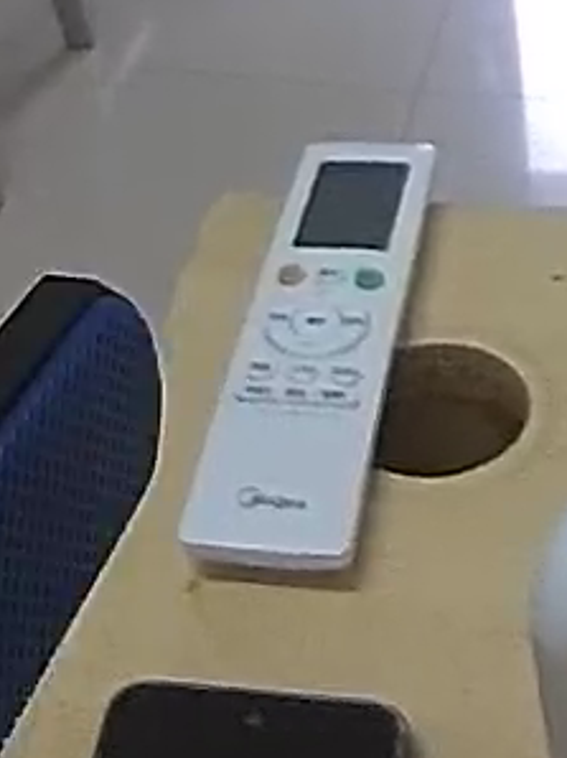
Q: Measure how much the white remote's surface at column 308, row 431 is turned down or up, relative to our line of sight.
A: up by 45 degrees
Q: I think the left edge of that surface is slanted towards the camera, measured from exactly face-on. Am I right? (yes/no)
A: no
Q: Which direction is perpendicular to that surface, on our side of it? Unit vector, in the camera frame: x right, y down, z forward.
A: x=-0.17, y=-0.72, z=-0.68
